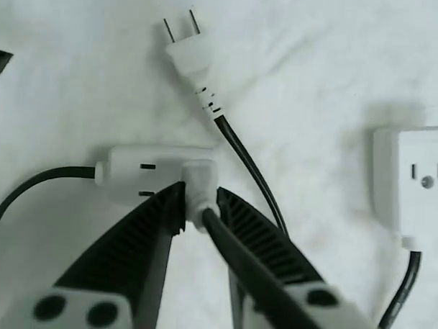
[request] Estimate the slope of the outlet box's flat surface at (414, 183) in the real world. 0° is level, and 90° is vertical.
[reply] 2 degrees
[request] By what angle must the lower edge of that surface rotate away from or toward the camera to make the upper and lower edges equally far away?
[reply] turn it 8 degrees toward the camera
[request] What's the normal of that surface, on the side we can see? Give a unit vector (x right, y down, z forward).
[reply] (0.05, 0.07, -1.00)
